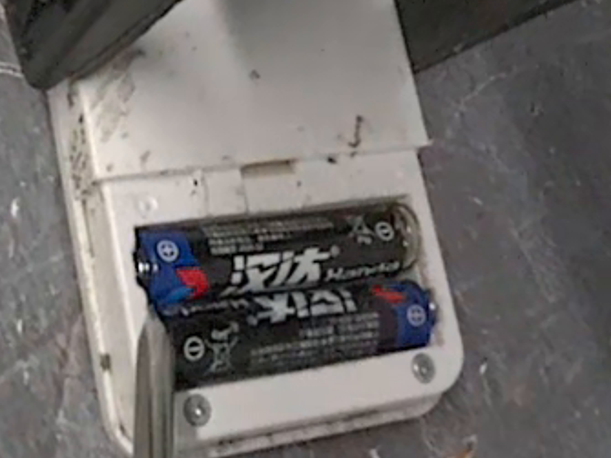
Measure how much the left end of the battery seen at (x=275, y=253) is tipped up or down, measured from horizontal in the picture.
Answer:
Down by 7 degrees
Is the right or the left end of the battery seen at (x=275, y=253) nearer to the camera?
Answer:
Left
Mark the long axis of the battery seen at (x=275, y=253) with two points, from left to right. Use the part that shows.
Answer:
(x=136, y=270) and (x=416, y=236)
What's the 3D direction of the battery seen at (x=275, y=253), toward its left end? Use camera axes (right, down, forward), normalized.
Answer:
(-0.84, 0.09, -0.53)
